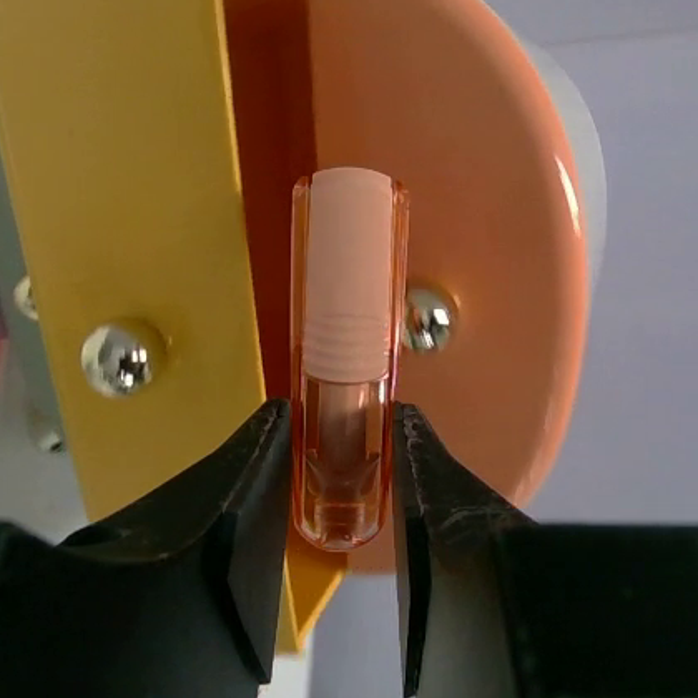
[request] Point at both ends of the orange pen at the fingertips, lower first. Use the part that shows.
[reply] (335, 549) and (356, 168)
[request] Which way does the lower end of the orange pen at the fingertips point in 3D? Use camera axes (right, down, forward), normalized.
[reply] (-0.06, 1.00, 0.03)
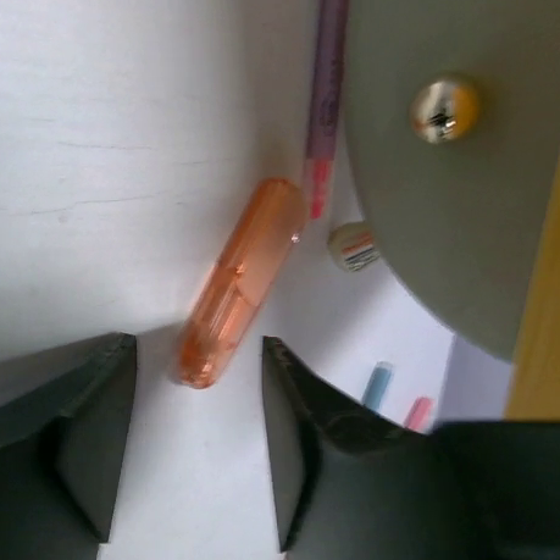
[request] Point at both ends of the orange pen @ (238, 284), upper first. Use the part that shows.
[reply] (290, 182) and (187, 385)
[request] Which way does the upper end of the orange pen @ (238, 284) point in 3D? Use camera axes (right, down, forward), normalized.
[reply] (0.41, -0.86, 0.31)
